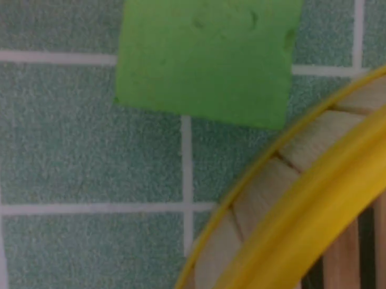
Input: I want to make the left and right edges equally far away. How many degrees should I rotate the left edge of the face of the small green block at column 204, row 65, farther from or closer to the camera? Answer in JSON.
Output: {"turn": "closer", "degrees": 1}
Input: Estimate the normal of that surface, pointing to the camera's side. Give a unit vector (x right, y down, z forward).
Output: (-0.04, 0.03, -1.00)
